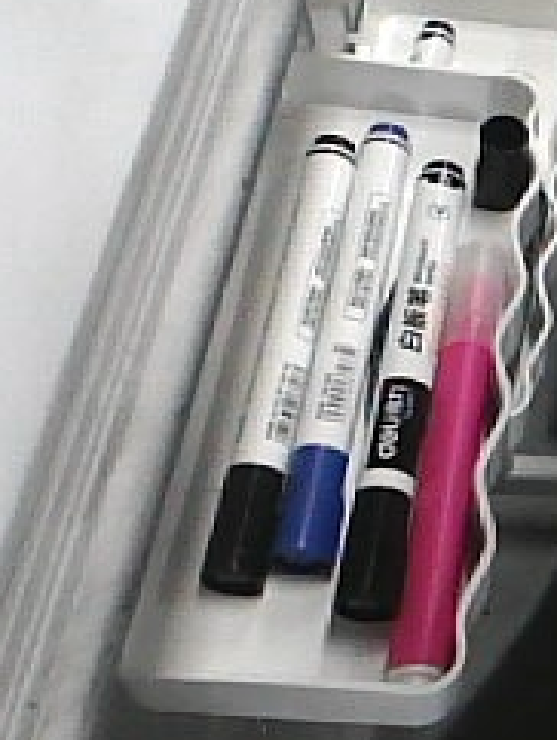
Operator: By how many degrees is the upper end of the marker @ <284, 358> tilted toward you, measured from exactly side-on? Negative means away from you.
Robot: -30
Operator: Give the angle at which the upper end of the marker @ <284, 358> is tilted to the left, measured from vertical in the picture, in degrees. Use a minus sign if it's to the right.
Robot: -14
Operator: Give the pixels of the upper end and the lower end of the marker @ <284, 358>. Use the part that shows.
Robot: <337, 135> and <226, 592>
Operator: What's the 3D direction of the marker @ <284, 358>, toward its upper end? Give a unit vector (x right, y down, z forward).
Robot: [0.18, -0.85, 0.49]
